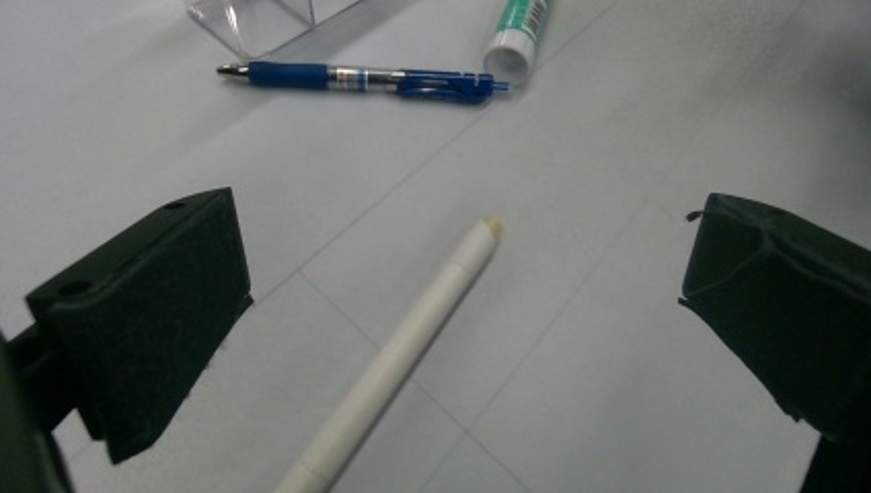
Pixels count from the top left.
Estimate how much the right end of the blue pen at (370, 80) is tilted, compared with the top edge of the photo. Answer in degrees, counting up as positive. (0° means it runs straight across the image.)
-5

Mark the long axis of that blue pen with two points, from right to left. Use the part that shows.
(508, 92) and (218, 69)

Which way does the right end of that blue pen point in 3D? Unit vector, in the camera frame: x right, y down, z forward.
(0.99, 0.05, 0.10)

